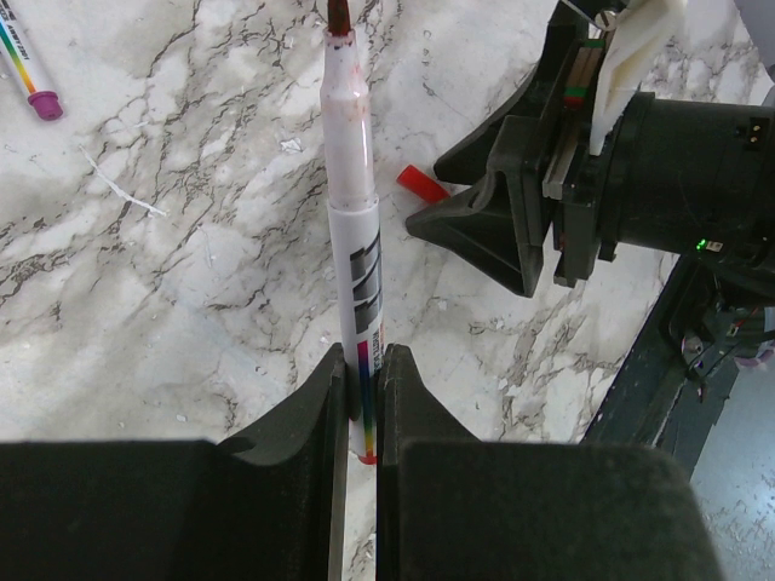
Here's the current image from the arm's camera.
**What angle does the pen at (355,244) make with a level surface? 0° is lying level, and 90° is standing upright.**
38°

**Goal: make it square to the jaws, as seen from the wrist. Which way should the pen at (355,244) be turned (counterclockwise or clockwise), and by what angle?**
0°

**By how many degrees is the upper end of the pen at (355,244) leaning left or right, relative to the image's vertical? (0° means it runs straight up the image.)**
3° left

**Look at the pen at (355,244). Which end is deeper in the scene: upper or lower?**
lower

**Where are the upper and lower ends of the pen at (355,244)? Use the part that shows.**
(341,0) and (368,464)

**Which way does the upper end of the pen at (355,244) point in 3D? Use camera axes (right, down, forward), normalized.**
x=-0.01, y=-0.77, z=-0.64

